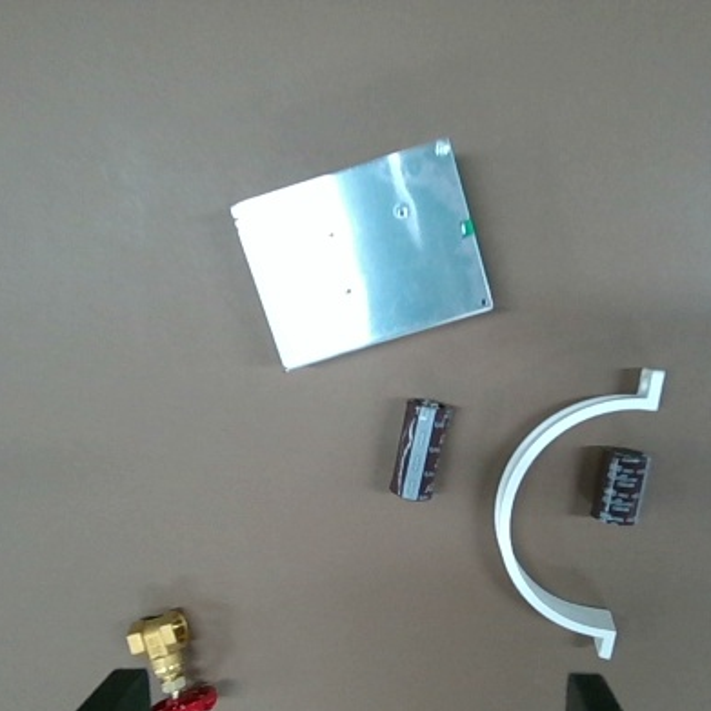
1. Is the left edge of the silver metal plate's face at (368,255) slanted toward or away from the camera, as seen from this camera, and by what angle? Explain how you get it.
Normal (right, down, forward): x=-0.06, y=0.14, z=-0.99
Result: 3° away from the camera
